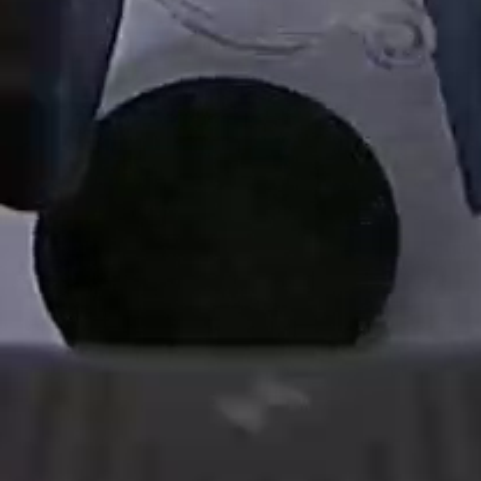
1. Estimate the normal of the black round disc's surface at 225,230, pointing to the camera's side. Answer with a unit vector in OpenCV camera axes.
[-0.13, -0.24, -0.96]
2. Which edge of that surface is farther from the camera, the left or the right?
left
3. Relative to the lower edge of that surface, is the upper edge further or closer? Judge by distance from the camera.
further
